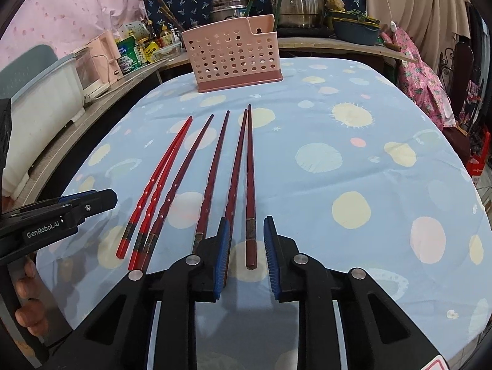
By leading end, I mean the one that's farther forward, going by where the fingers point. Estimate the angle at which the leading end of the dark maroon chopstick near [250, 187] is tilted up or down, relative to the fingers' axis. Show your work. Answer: Ends: upper [249, 104]; lower [250, 269]
Axis, lower to upper (right, down, forward): [0.01, -0.77, 0.64]
Fingers: [0.00, -0.30, 0.95]
Result: 33° up
